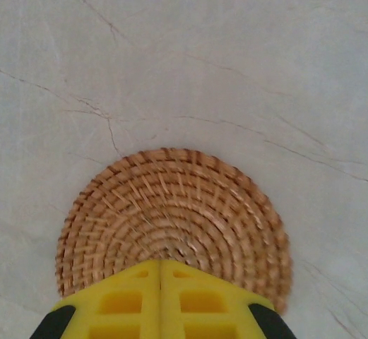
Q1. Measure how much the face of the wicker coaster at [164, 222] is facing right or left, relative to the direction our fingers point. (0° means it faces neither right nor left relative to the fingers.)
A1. Left by 5°

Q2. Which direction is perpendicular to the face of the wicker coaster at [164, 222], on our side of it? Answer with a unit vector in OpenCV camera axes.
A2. x=0.01, y=0.02, z=-1.00

